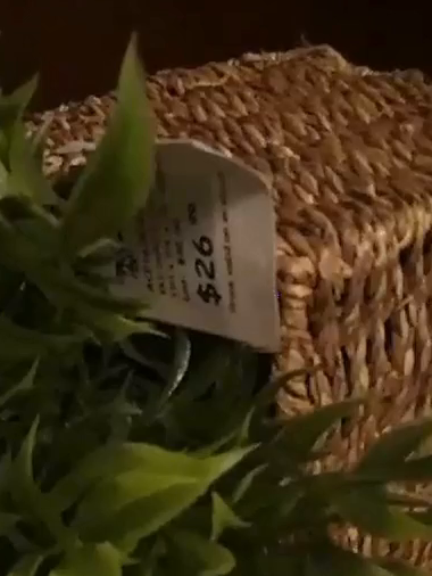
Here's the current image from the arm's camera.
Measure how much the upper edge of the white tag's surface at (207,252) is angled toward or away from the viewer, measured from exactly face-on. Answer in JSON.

{"direction": "toward", "degrees": 4}

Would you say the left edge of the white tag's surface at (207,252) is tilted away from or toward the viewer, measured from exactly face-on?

away

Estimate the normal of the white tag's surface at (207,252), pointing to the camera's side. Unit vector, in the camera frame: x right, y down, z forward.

[-0.19, 0.10, -0.98]

